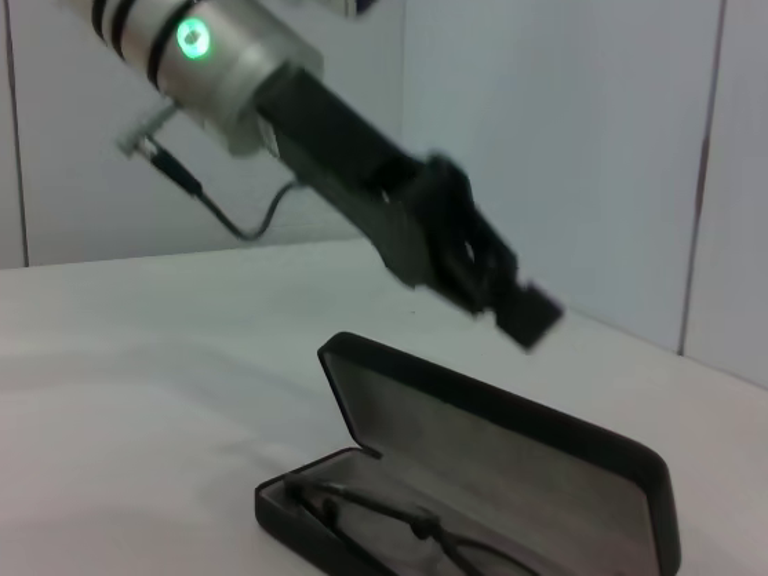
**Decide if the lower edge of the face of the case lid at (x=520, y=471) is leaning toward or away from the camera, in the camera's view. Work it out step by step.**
Normal (right, down, forward): (-0.66, 0.50, -0.56)
Result: away from the camera

